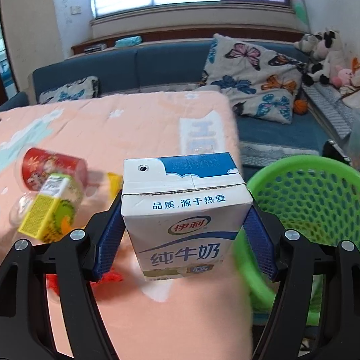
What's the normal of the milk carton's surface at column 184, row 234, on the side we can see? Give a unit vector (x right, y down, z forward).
[0.16, 0.71, -0.69]
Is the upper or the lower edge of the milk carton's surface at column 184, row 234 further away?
The lower edge.
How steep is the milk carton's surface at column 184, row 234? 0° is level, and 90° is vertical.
90 degrees.
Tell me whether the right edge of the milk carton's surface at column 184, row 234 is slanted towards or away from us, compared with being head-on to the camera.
Away from us.
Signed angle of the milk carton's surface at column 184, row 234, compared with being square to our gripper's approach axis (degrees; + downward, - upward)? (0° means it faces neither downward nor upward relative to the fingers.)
20
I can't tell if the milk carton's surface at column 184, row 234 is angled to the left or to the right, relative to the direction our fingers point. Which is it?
To the right.
